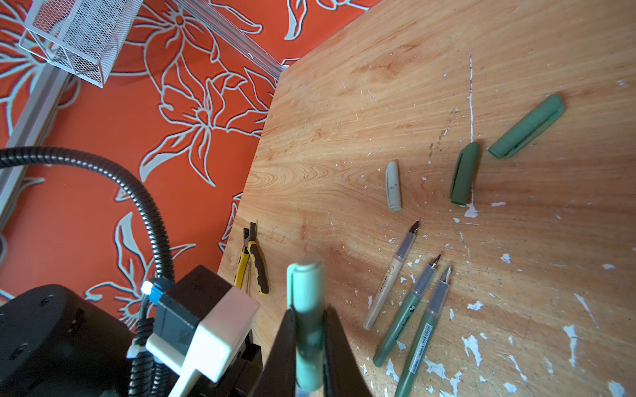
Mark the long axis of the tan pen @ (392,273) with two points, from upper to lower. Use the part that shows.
(418,220) and (365,328)
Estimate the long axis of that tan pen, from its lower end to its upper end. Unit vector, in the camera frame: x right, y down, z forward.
[0.44, -0.89, -0.05]
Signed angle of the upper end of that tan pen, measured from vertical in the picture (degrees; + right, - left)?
26
